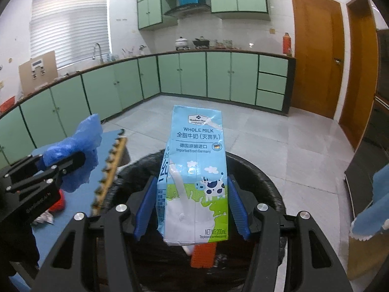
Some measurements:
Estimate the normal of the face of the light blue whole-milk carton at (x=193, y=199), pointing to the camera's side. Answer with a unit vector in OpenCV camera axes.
(0.09, -0.44, -0.89)
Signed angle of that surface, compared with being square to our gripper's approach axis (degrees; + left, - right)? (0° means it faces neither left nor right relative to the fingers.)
-6
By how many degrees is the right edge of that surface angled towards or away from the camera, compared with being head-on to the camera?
5 deg away
